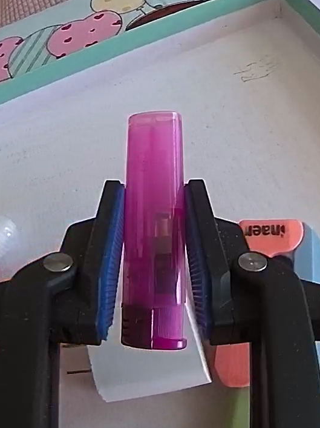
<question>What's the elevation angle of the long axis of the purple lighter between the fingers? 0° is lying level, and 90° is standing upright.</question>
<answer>17 deg.</answer>
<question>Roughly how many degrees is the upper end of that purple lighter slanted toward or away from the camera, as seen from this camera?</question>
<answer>Away by 5 deg.</answer>
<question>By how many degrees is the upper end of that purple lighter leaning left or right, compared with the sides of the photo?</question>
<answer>Left by 1 deg.</answer>
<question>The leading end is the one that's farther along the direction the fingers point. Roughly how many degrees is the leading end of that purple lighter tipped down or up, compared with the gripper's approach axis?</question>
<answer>Up by 49 deg.</answer>
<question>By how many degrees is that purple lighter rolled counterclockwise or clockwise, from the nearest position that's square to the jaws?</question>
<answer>Counterclockwise by 1 deg.</answer>
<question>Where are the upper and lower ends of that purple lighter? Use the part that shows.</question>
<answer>(151, 111) and (156, 350)</answer>
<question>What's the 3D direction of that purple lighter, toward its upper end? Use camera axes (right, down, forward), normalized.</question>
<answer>x=-0.02, y=-0.99, z=0.13</answer>
